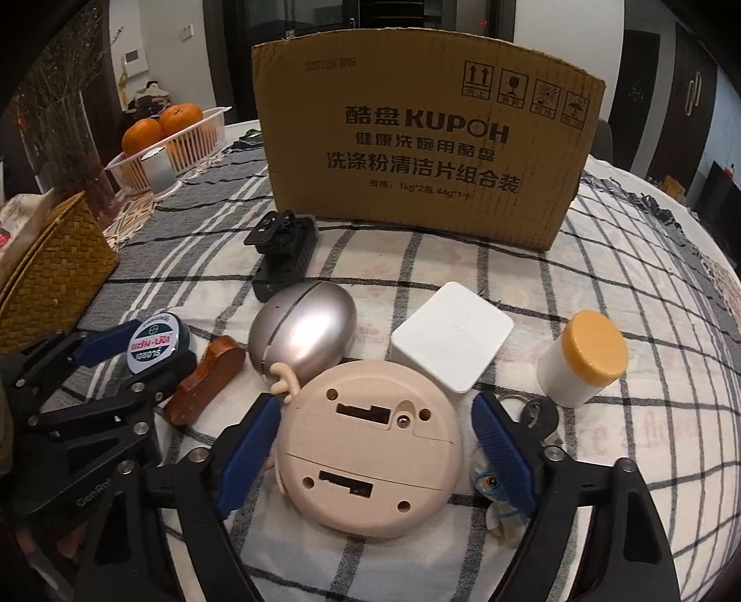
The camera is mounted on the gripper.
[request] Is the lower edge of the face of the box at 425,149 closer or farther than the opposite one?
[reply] Farther.
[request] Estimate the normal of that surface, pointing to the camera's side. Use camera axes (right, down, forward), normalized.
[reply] x=-0.21, y=0.75, z=-0.63
